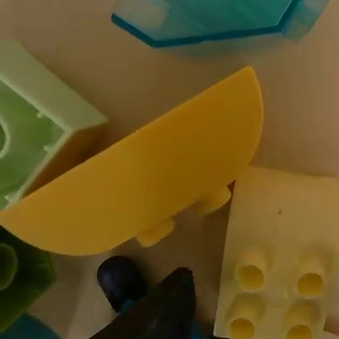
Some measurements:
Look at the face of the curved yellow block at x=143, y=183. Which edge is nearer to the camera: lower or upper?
upper
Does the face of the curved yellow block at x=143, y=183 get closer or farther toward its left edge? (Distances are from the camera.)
farther
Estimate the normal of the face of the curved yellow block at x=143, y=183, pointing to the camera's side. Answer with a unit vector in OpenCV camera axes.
x=-0.21, y=0.26, z=-0.94
